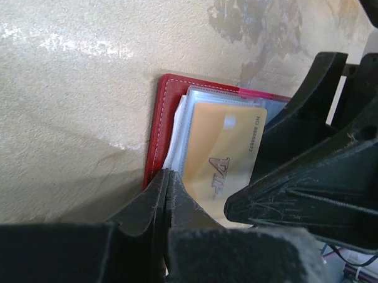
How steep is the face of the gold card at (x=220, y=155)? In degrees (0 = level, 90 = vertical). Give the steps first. Normal (right, down, forward): (0.37, 0.30, -0.88)
Up: (0.67, 0.24, -0.70)
Result: 20°
